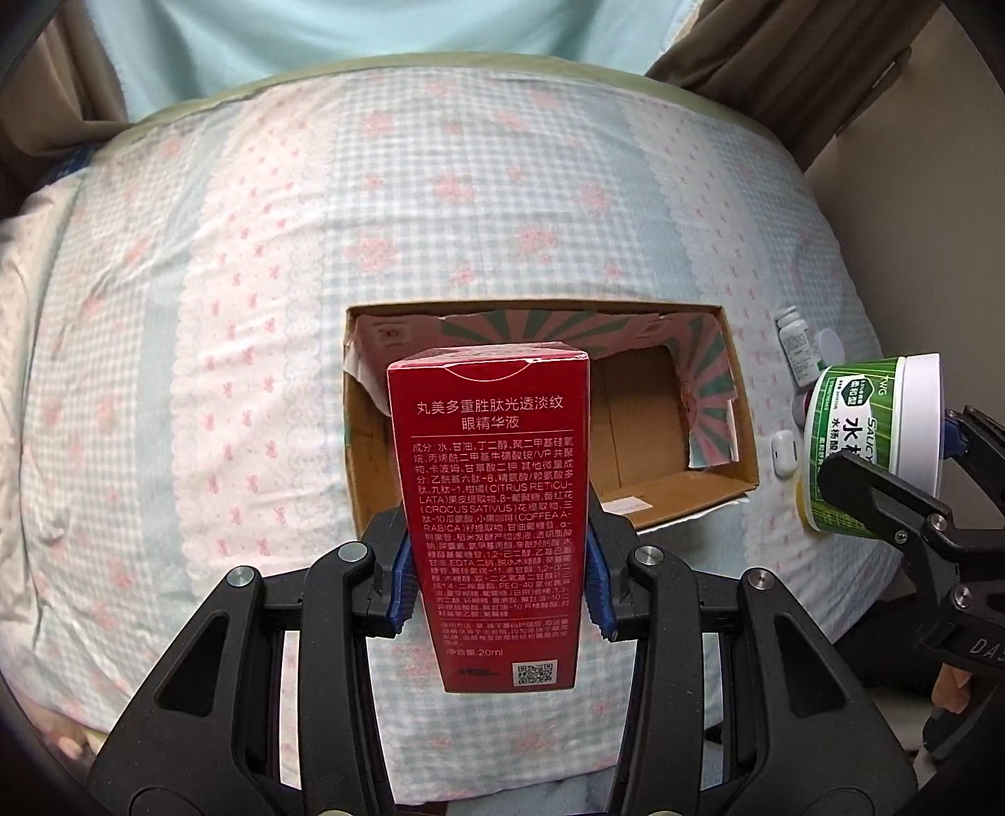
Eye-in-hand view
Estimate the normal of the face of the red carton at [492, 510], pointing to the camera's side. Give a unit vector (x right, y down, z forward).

(0.02, 0.19, -0.98)

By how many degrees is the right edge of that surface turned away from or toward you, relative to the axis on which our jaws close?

away from me by 1 deg

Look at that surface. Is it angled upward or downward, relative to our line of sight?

downward

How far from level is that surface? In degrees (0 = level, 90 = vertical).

22 deg

